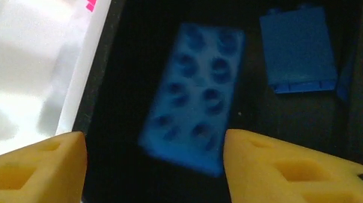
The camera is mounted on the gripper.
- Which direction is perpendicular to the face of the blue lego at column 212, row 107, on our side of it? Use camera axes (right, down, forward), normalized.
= (-0.37, -0.12, -0.92)
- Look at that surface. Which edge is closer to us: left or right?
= right
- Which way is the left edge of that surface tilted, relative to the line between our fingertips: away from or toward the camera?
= away
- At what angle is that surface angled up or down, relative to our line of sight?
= 6° up
